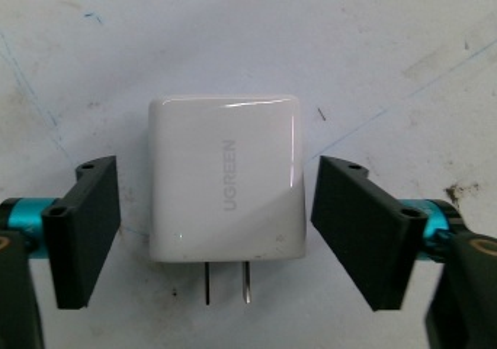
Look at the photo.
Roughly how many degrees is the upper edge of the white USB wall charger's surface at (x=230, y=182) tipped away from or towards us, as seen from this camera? 0 degrees
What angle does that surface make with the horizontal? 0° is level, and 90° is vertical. 3 degrees
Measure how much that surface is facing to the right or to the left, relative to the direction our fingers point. 0 degrees
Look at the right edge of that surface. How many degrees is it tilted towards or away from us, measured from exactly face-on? Away by 7 degrees
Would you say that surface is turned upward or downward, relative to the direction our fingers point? Up
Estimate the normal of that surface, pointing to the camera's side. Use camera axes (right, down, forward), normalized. [0.19, -0.03, -0.98]
